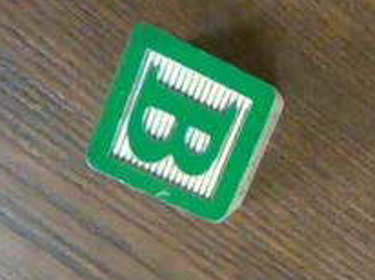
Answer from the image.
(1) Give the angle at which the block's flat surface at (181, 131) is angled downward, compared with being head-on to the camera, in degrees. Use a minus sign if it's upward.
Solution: 0
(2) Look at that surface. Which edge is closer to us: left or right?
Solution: Right.
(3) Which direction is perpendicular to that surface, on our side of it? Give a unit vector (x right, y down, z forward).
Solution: (-0.21, 0.02, -0.98)
